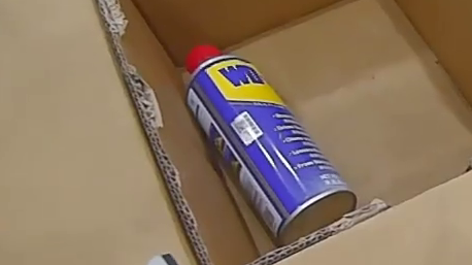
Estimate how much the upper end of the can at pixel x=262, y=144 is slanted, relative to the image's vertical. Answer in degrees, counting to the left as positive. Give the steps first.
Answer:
Ends: upper x=197, y=47; lower x=320, y=231
Result: 34
